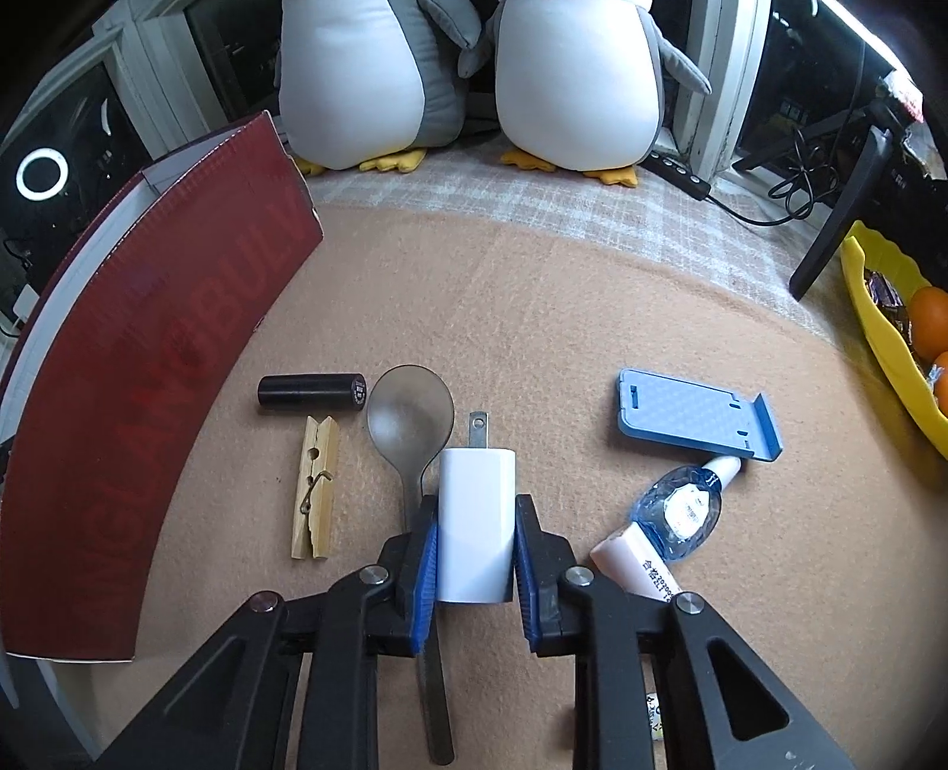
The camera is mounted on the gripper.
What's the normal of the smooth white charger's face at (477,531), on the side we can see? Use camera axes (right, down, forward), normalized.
[-0.03, -0.39, -0.92]
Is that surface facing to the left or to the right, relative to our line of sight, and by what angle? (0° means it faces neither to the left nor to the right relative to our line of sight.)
left by 1°
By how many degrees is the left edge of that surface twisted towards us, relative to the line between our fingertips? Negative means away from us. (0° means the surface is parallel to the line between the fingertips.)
-2
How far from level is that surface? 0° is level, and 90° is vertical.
6°
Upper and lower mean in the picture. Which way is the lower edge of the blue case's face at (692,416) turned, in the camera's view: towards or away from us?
towards
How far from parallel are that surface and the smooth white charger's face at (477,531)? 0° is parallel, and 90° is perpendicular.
21°
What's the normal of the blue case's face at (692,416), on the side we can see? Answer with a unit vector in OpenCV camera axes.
[-0.03, -0.69, -0.73]
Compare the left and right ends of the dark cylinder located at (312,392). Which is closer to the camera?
right
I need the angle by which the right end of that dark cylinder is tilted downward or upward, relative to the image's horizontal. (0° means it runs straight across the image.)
0°
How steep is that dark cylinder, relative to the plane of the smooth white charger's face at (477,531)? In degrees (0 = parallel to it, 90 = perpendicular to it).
2°
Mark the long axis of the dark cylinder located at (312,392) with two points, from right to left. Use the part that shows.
(367,392) and (258,393)
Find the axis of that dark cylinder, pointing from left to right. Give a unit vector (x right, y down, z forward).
[1.00, 0.01, -0.08]
